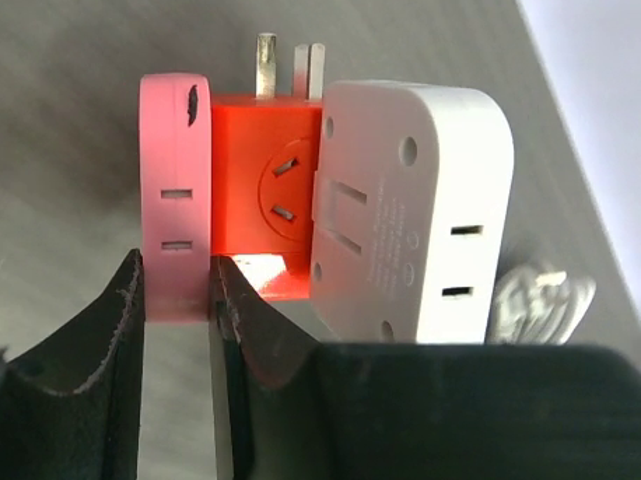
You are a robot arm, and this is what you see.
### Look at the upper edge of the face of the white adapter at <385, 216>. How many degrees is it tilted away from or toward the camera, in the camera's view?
toward by 4°

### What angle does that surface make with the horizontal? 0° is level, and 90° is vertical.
69°

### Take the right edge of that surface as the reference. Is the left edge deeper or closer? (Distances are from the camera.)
deeper

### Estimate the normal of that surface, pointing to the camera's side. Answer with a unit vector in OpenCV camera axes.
[-0.89, 0.05, -0.46]

